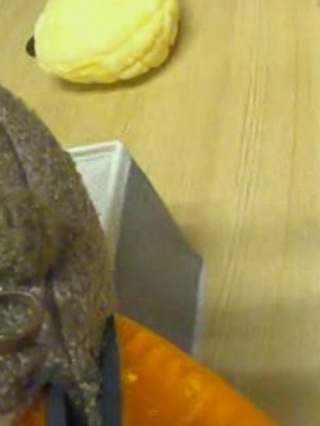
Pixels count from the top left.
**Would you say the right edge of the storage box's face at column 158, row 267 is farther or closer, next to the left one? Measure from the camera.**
Farther

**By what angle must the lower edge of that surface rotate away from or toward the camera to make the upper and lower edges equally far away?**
Turn it 2 degrees away from the camera

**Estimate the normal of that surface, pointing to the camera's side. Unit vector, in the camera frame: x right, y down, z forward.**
[0.95, -0.05, -0.30]

